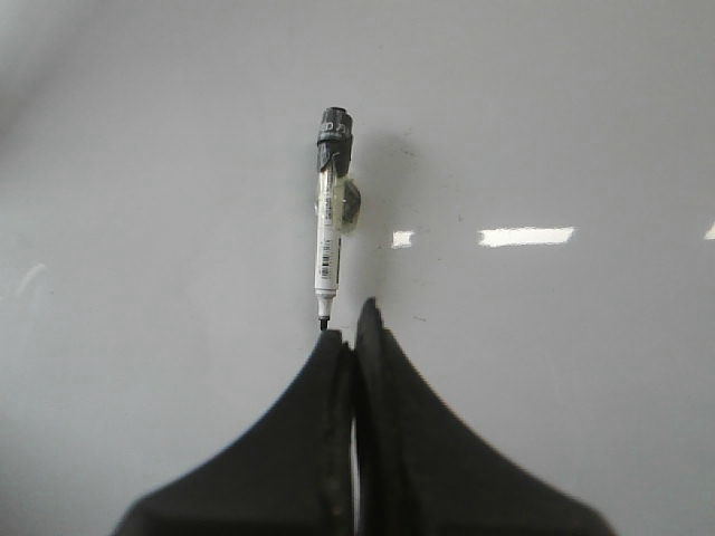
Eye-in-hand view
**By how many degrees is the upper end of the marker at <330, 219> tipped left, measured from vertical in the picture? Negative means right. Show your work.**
Ends: upper <336, 107>; lower <323, 330>
Result: -3

